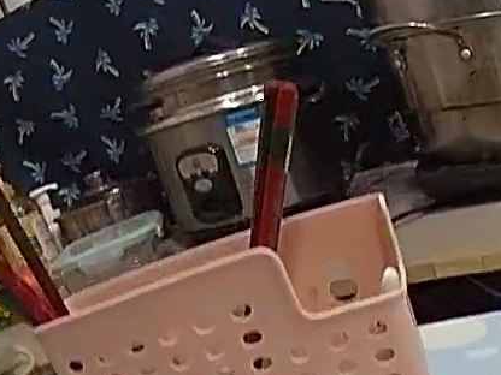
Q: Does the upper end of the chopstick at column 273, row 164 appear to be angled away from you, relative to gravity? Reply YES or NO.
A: NO
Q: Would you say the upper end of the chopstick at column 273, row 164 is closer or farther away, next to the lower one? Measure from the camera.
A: closer
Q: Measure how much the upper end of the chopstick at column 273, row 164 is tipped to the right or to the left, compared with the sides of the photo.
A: right by 7°
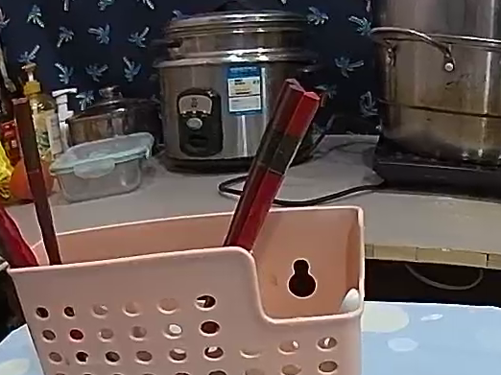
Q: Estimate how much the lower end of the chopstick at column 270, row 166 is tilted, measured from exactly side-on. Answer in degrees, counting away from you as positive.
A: 17
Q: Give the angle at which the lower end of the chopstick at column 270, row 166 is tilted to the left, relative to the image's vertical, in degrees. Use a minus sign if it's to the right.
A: 23
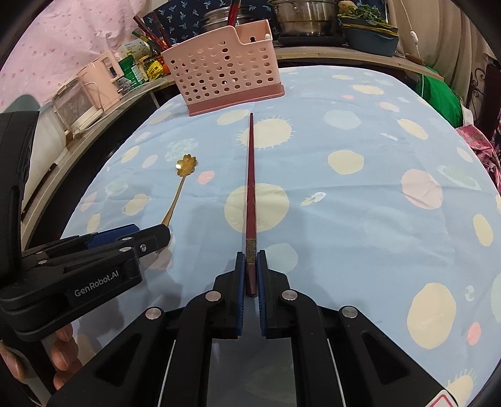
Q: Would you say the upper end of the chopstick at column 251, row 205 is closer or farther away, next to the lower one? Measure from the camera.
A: farther away
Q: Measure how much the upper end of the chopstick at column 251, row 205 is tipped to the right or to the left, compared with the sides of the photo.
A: 0°
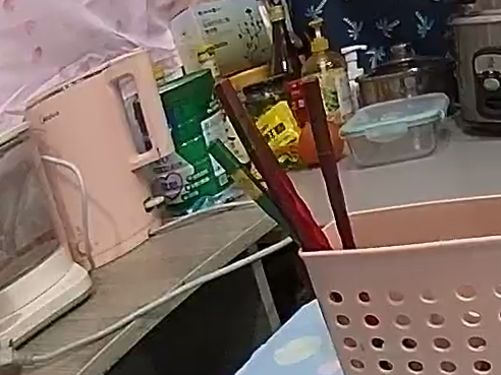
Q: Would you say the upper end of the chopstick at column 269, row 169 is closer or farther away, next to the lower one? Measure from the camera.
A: closer
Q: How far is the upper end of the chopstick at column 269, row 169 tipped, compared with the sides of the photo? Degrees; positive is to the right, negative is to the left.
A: -30
